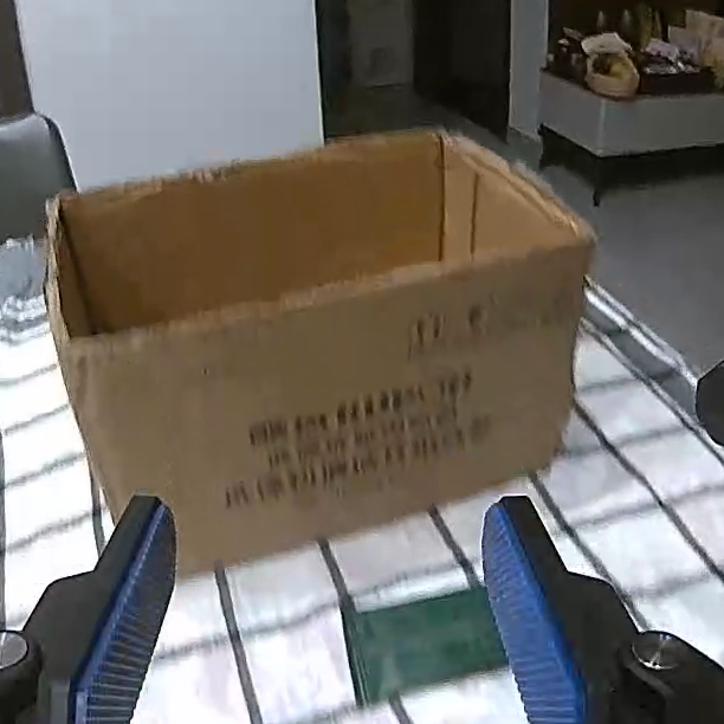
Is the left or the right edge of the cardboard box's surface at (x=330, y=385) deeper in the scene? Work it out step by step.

Normal (right, down, forward): x=0.35, y=0.58, z=-0.73
Result: the right edge

